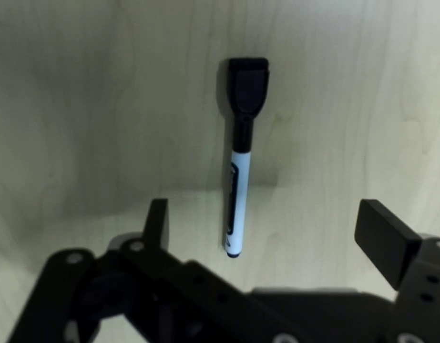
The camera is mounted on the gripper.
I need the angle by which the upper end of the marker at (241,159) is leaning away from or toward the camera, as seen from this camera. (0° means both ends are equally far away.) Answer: 32 degrees toward the camera
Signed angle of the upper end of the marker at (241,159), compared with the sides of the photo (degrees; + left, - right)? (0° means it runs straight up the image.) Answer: -5
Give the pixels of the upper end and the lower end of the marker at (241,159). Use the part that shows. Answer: (249,57) and (232,257)
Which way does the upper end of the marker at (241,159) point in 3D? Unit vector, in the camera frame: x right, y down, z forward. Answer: [0.04, -0.85, -0.52]
